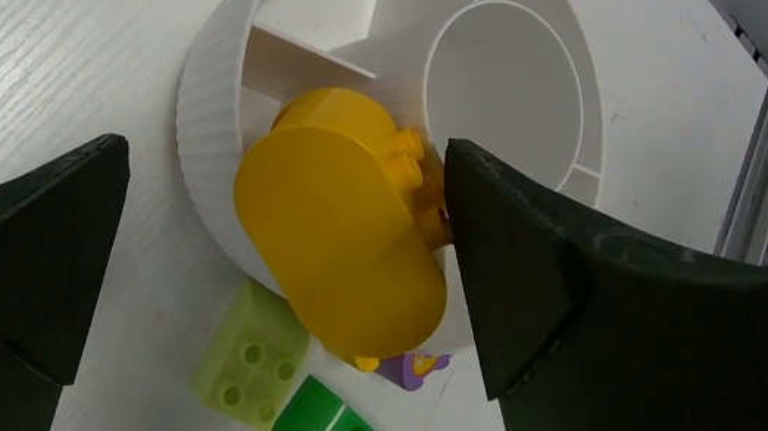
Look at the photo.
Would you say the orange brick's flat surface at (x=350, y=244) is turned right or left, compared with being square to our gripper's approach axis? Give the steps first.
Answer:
Normal (right, down, forward): (-0.09, 0.40, -0.91)
Fingers: (-0.07, -0.89, 0.44)
Result: Left.
